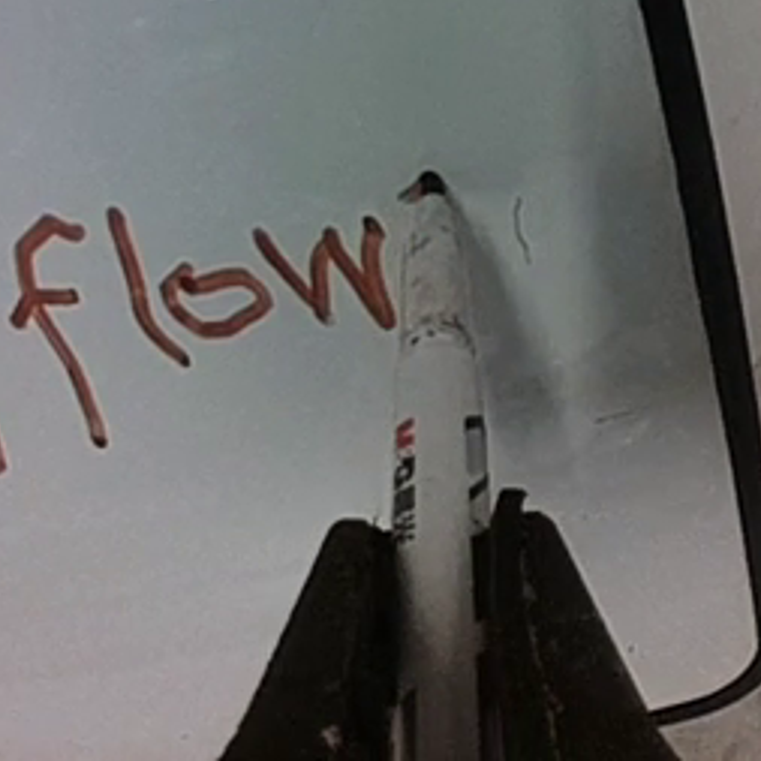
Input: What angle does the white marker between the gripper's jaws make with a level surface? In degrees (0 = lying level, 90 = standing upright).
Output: 31°
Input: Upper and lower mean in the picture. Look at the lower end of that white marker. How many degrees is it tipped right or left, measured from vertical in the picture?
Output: 0°
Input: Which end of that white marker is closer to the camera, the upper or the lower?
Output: the lower end
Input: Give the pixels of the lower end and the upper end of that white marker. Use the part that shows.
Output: (440, 759) and (437, 172)
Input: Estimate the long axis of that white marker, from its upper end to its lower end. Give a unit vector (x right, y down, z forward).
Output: [-0.05, 0.60, -0.80]
